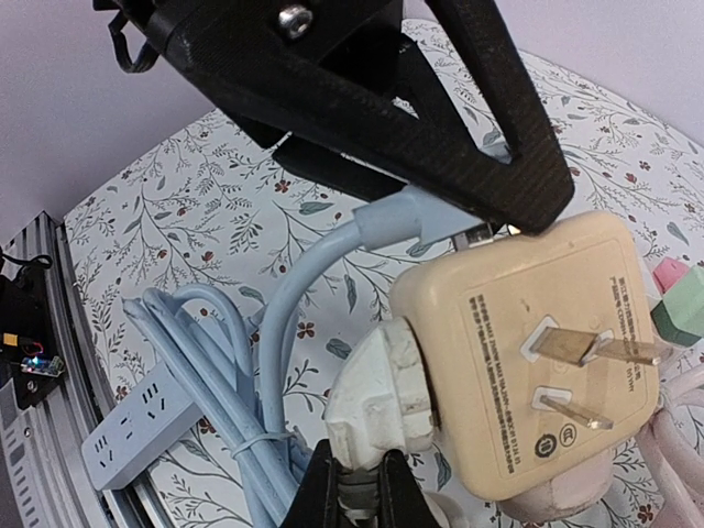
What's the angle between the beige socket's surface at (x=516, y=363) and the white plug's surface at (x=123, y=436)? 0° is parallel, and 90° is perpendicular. 23°
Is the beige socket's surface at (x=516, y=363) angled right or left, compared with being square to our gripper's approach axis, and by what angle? 1° left
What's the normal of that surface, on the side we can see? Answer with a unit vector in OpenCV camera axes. x=-0.02, y=-0.08, z=-1.00
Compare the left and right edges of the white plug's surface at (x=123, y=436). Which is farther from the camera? left
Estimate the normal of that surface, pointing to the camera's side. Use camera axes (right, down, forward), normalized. x=-0.23, y=-0.40, z=-0.88
